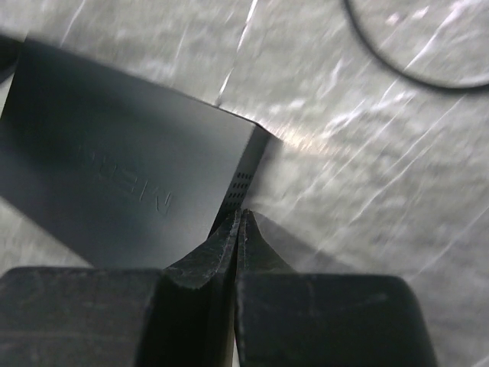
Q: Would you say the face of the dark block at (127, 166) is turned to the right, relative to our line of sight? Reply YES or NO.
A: NO
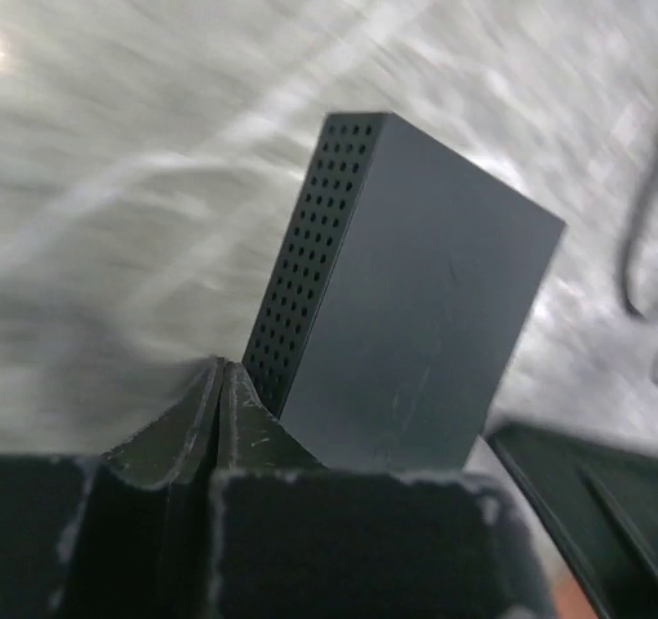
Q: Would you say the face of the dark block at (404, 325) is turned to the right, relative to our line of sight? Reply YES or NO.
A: YES
